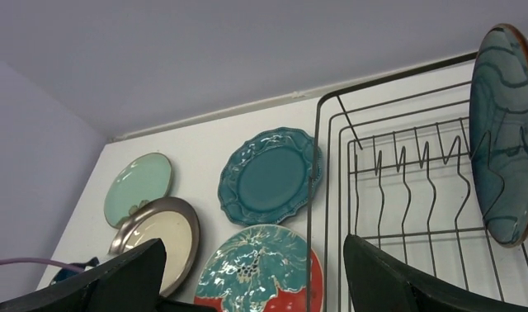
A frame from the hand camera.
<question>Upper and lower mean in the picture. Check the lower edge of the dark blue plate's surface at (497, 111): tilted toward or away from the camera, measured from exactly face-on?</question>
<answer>away from the camera</answer>
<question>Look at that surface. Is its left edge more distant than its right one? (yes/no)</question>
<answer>yes</answer>
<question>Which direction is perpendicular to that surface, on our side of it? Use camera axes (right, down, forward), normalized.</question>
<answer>[-0.92, 0.25, 0.29]</answer>
